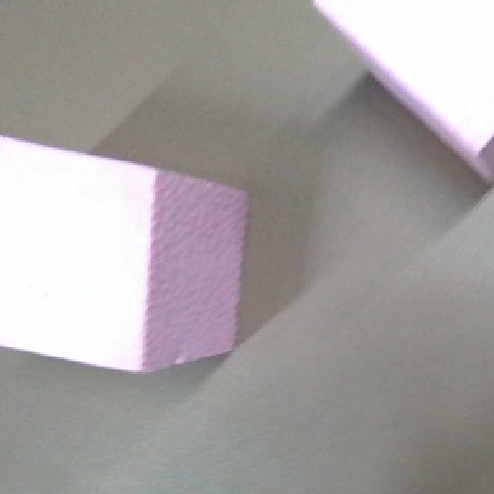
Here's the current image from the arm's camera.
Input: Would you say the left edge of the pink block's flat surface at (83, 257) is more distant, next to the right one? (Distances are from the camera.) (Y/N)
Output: Y
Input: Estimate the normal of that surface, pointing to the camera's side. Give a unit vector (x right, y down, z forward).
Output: (-0.40, 0.00, -0.92)
